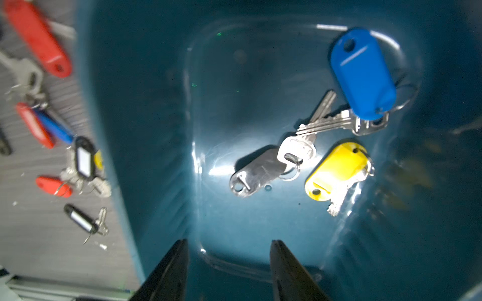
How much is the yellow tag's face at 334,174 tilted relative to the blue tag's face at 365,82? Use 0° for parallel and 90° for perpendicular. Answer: 2°.
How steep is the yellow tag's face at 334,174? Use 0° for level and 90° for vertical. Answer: 3°.
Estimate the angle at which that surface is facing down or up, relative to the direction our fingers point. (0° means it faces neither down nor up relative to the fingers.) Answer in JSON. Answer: {"direction": "down", "degrees": 1}
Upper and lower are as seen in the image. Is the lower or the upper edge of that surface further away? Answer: Lower.
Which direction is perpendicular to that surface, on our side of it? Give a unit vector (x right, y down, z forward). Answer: [-0.22, 0.44, -0.87]
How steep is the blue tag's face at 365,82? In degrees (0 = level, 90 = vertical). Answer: 5°.
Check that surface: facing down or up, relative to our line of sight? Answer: Down.
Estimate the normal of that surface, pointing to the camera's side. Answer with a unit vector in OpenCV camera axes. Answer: [-0.25, 0.45, -0.86]
